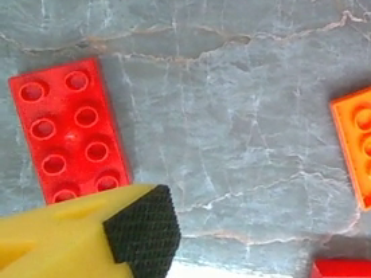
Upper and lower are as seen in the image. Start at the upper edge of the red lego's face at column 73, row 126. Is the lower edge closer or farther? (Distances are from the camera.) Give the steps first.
Normal (right, down, forward): x=0.05, y=0.21, z=-0.98
Result: Farther
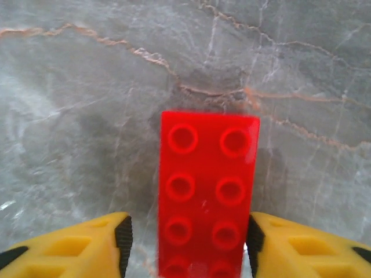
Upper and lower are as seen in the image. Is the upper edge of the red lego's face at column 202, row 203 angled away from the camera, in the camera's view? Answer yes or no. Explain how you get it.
Normal (right, down, forward): x=-0.07, y=0.18, z=-0.98
Result: No
